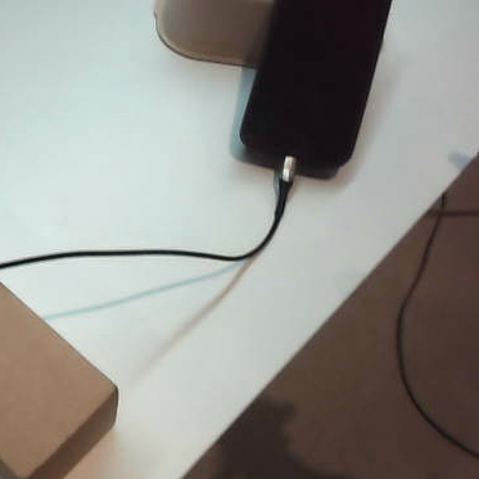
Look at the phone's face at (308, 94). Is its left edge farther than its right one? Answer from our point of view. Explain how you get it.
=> Normal (right, down, forward): (0.27, -0.20, -0.94)
Result: No
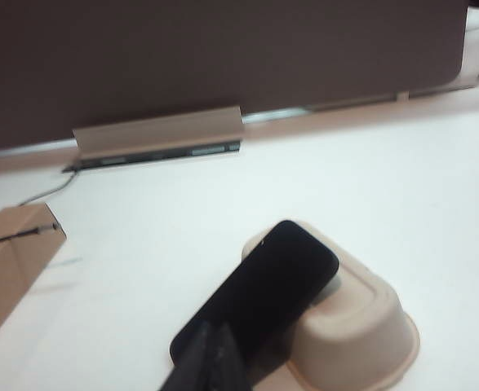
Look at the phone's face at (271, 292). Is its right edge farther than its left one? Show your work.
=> Normal (right, down, forward): (-0.51, -0.59, -0.63)
Result: No
